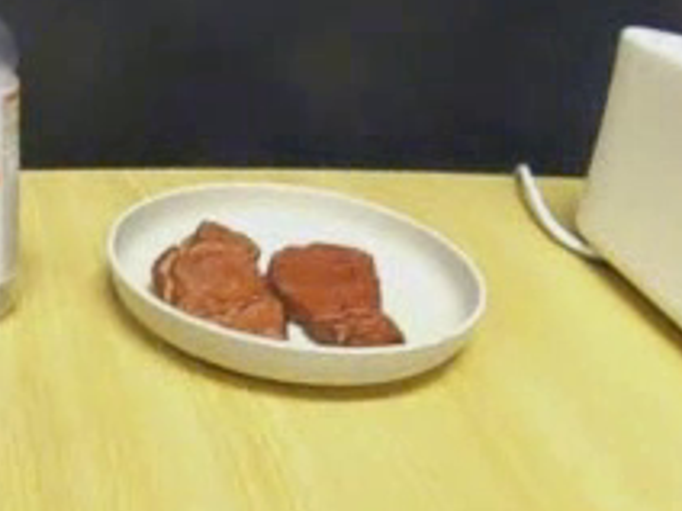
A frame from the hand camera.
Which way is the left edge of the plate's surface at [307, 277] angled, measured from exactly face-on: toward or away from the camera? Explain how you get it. Normal (right, down, forward): [0.18, -0.88, -0.44]
Result: Toward.
